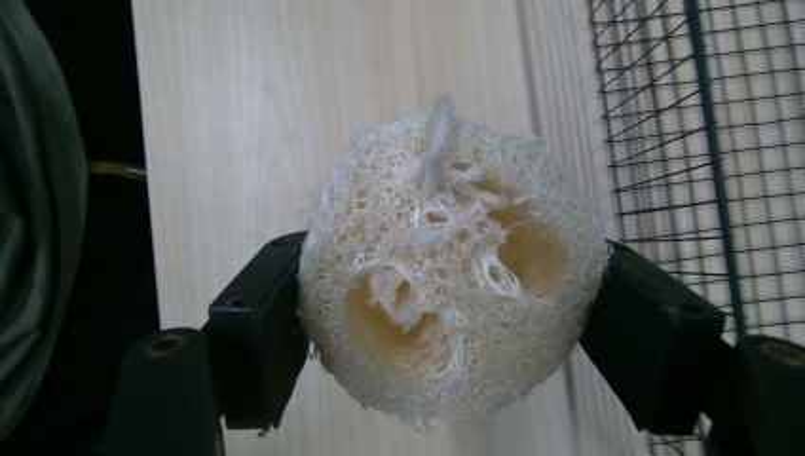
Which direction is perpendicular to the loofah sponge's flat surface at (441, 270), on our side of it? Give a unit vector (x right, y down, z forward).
(0.02, 0.15, -0.99)
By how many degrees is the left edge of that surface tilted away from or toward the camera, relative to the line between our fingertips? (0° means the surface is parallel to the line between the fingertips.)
toward the camera by 1 degree
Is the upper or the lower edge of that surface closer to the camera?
the upper edge
